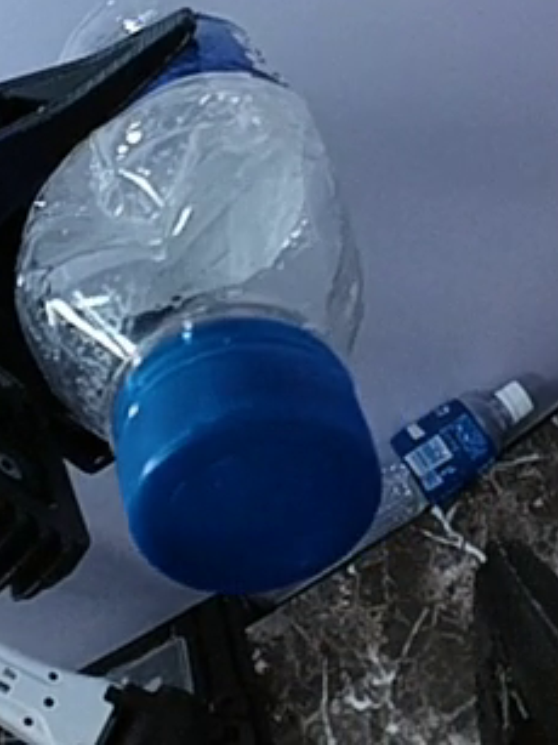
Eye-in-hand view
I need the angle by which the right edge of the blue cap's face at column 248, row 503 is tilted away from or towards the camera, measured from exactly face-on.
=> away by 8 deg
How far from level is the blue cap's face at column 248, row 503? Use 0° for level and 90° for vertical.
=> 88 deg
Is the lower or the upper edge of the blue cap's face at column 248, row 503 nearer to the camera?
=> upper
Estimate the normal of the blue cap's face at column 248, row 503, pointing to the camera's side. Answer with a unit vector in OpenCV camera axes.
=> [0.14, 0.51, -0.85]
